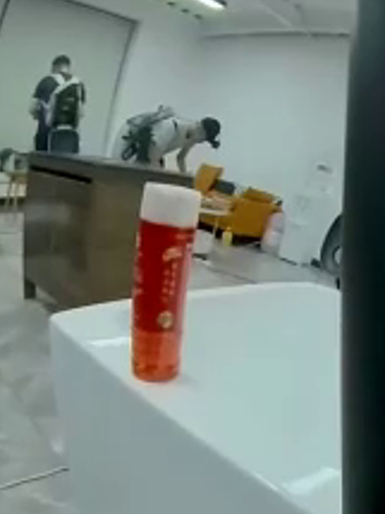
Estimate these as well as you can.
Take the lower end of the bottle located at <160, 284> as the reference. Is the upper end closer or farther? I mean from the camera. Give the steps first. Ends: upper <175, 185>; lower <154, 381>
Axis, lower to upper (right, down, forward): (0.15, -0.96, -0.22)
Result: closer
